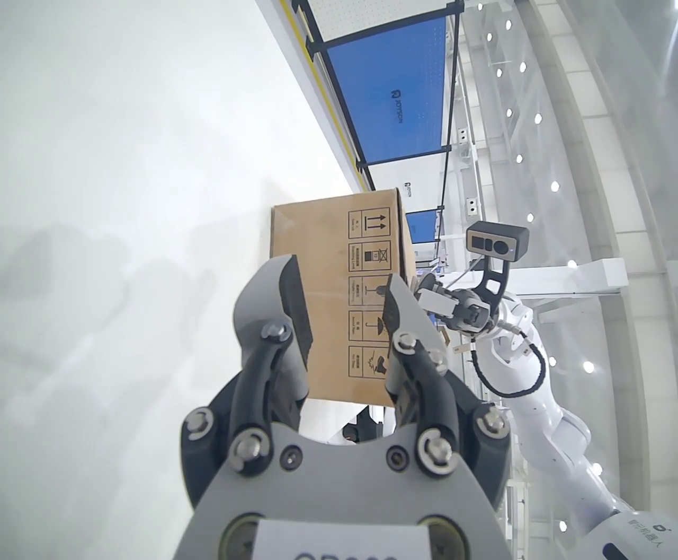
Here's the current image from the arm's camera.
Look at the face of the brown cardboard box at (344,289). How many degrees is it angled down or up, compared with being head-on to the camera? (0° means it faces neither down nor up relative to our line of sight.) 4° up.
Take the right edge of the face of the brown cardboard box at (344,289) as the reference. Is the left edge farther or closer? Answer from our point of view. Farther.
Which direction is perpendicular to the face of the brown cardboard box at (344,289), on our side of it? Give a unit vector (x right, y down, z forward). [-0.35, -0.11, -0.93]
